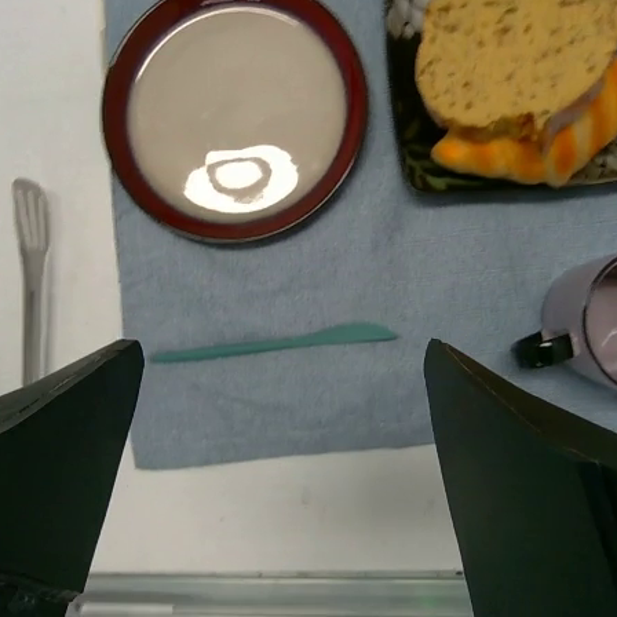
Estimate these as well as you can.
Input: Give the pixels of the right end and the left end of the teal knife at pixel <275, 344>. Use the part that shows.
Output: <396, 327> and <150, 361>
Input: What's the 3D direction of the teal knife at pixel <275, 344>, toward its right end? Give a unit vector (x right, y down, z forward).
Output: x=0.98, y=-0.14, z=-0.12
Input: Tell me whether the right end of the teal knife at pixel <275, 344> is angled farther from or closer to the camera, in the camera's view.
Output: Closer.
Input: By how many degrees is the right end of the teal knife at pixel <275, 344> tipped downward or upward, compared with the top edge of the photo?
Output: 8° up.
